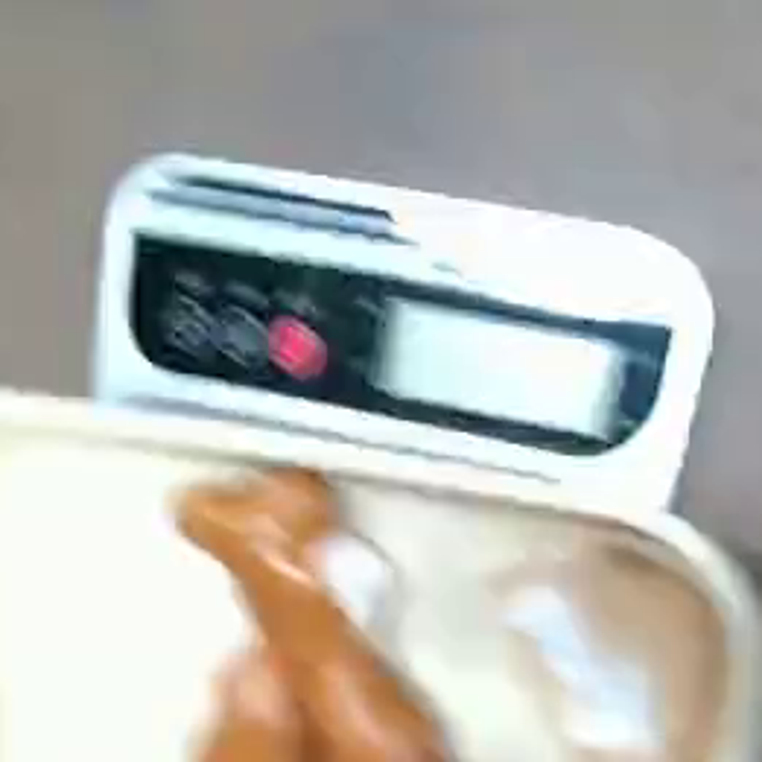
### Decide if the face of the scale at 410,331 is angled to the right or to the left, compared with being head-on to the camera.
Left.

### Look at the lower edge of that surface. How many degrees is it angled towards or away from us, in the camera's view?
5° towards.

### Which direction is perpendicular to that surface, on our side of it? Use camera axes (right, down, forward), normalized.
[-0.28, -0.05, -0.96]

